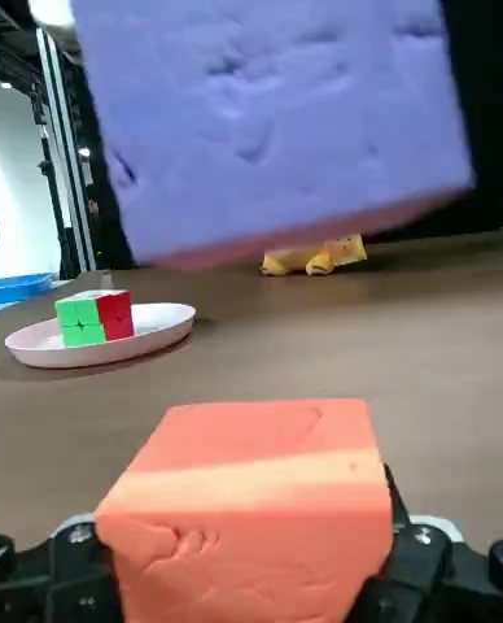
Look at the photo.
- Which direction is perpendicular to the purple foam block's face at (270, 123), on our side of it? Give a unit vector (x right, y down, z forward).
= (-0.13, 0.01, -0.99)
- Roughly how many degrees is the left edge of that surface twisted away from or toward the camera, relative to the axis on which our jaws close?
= 1° away
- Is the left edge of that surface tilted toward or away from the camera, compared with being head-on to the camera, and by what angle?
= 5° away
